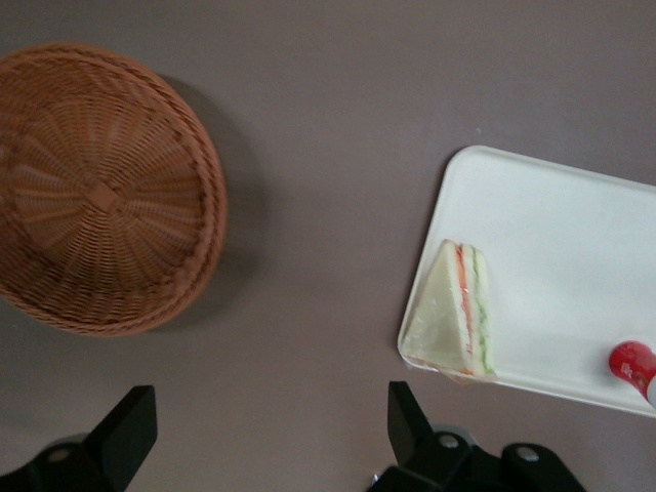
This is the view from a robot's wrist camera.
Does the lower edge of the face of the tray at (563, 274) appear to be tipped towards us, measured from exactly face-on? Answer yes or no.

No

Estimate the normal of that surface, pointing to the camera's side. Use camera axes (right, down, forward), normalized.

x=-0.03, y=0.22, z=-0.98

